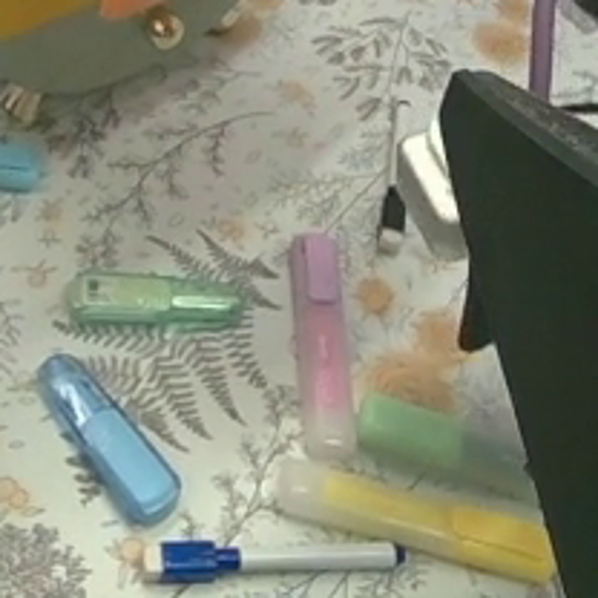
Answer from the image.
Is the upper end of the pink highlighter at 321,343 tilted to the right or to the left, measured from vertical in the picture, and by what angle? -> 6° to the left
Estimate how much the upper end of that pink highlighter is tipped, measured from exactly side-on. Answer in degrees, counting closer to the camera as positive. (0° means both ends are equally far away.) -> -26
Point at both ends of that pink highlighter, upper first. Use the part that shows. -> 311,233 and 333,458
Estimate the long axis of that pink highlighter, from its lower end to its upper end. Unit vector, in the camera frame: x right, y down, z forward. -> (-0.06, -0.89, 0.46)
